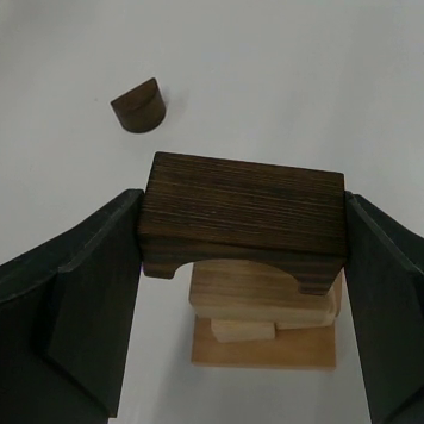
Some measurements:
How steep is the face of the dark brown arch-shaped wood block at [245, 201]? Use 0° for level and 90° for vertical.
8°
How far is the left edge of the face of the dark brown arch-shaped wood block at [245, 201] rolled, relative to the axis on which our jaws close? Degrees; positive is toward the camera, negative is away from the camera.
4
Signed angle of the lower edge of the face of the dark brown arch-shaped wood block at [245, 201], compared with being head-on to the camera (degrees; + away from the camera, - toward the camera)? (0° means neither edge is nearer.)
-28
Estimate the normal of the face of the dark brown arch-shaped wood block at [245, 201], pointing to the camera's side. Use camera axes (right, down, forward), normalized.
x=0.02, y=-0.44, z=-0.90
